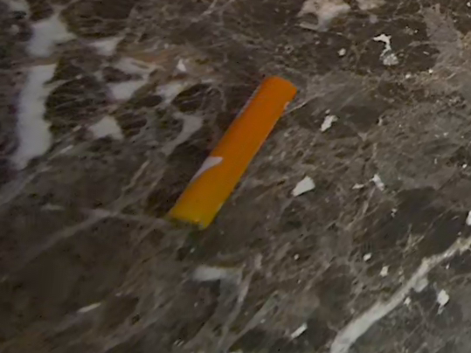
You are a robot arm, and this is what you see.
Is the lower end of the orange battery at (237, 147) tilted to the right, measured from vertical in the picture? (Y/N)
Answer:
N
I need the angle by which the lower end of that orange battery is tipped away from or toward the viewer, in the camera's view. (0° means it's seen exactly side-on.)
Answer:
17° toward the viewer
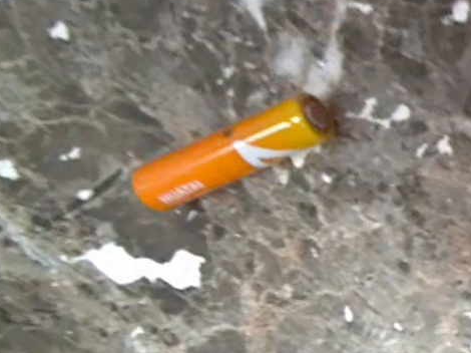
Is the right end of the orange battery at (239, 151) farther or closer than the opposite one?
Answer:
closer
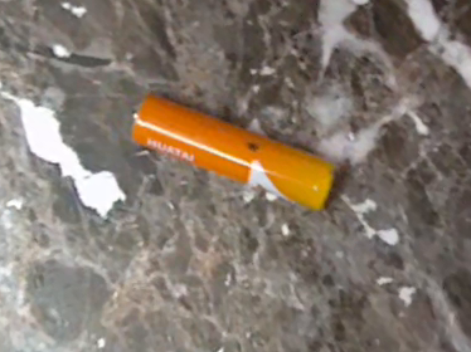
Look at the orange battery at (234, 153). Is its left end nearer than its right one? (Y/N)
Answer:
N
